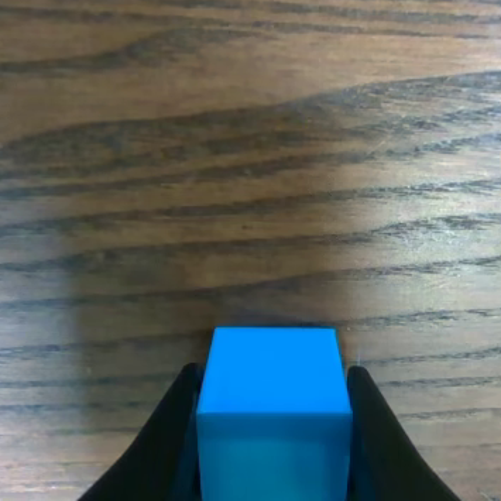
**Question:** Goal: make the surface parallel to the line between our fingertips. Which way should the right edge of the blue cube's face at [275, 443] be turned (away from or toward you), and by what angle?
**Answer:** 0 degrees

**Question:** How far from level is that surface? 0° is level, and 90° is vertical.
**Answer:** 8 degrees

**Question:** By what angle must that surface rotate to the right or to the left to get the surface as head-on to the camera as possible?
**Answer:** 0 degrees

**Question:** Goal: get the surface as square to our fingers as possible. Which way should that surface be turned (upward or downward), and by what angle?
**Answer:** Turn it 16 degrees down

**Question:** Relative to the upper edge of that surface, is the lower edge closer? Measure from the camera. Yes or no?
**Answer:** No

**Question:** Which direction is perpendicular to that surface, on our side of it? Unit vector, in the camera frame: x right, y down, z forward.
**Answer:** (-0.05, 0.21, -0.98)

